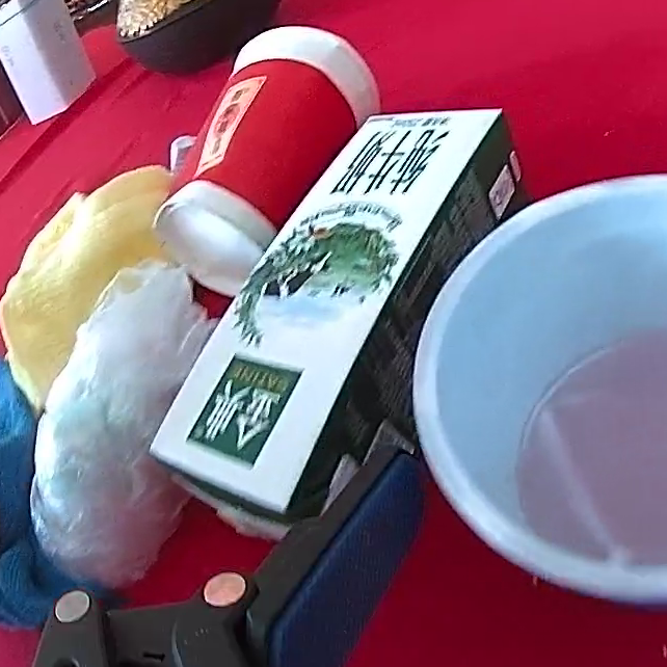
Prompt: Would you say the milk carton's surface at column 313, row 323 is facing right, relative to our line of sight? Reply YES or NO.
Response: NO

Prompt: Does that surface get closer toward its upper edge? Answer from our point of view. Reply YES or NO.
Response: NO

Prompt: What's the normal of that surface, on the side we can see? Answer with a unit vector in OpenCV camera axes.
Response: x=-0.48, y=-0.59, z=-0.65

